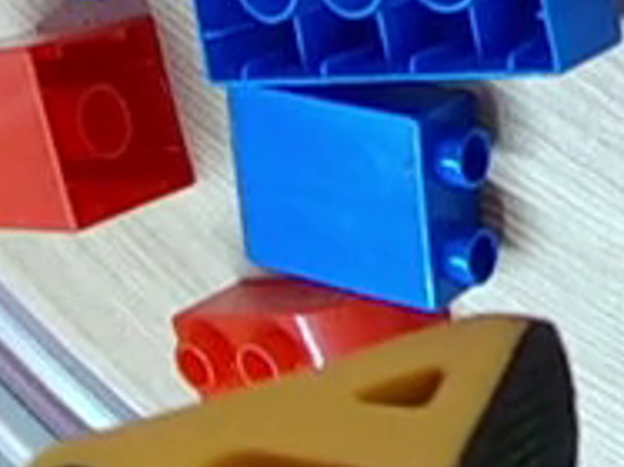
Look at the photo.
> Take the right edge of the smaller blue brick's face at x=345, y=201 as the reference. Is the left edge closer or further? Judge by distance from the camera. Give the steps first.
Normal (right, down, forward): x=-0.62, y=0.31, z=-0.72
Result: further
